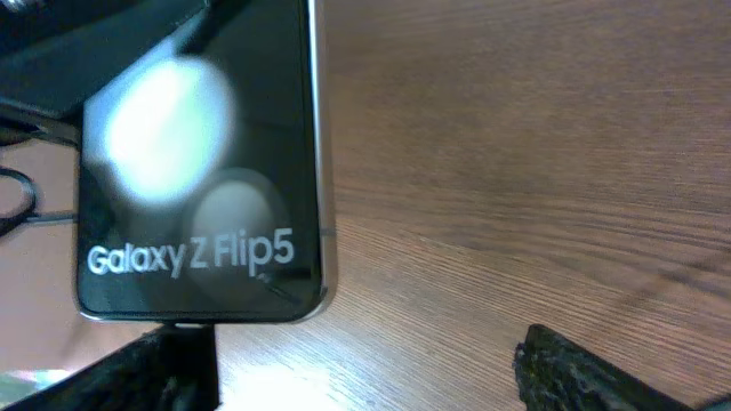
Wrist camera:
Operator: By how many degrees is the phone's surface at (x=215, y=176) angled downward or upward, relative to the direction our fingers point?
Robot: up by 31 degrees
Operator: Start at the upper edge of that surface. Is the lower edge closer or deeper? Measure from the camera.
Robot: closer
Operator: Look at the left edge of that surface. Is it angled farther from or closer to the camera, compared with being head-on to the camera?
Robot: farther
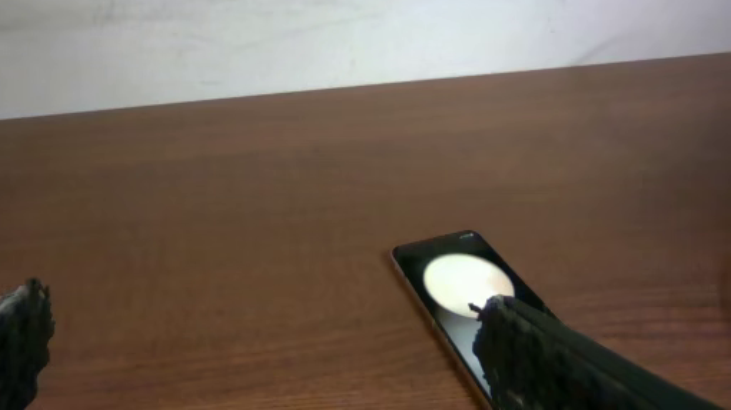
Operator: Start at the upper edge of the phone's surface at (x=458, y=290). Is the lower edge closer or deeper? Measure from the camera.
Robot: closer
